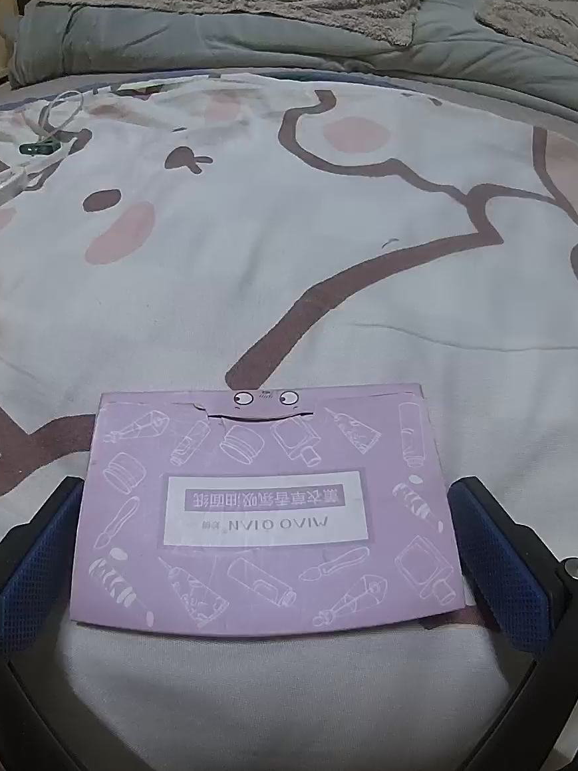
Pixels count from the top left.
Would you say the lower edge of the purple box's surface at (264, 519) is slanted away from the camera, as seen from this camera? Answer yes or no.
no
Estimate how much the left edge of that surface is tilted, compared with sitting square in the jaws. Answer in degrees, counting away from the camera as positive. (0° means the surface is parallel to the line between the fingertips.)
1
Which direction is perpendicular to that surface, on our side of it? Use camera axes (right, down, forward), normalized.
(0.01, -0.56, -0.83)
